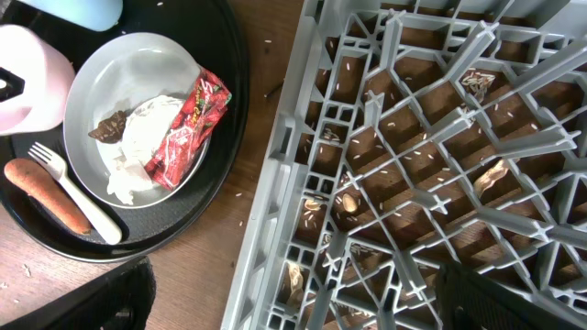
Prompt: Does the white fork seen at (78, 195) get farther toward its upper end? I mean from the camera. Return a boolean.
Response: true

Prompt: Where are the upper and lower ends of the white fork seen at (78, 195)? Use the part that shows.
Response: (33, 143) and (118, 242)

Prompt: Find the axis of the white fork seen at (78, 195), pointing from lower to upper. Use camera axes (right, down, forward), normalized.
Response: (-0.72, -0.67, 0.18)

